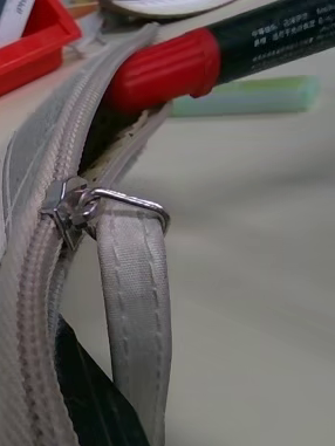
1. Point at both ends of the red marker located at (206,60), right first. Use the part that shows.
(334,17) and (105,93)
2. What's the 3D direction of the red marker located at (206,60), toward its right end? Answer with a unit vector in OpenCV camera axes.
[0.87, -0.29, 0.39]
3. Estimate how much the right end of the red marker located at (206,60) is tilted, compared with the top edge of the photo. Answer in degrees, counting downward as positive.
-19
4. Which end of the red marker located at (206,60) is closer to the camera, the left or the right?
left
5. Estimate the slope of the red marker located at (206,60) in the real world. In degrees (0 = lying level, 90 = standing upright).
2 deg
